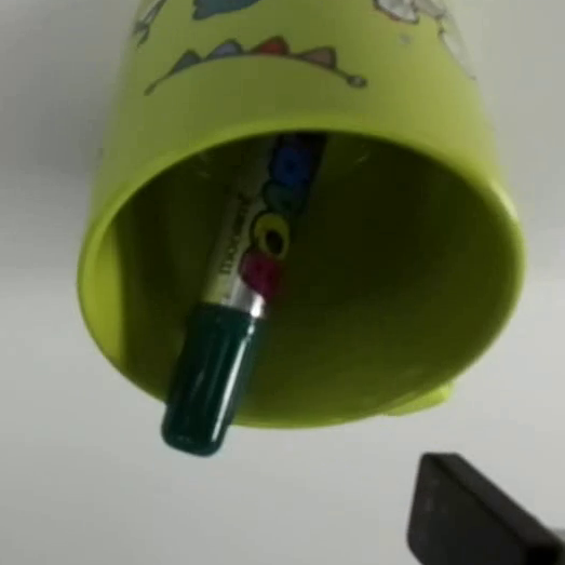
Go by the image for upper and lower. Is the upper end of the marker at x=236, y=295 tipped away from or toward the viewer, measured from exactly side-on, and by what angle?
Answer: Away by 14°.
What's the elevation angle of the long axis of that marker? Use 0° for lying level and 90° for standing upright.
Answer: 55°.
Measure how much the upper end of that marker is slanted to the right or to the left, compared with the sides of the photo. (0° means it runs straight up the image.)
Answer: Right by 17°.
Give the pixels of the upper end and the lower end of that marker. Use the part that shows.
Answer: x=289, y=127 and x=187, y=452
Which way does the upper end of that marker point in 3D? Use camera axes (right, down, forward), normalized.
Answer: (0.26, -0.93, 0.26)
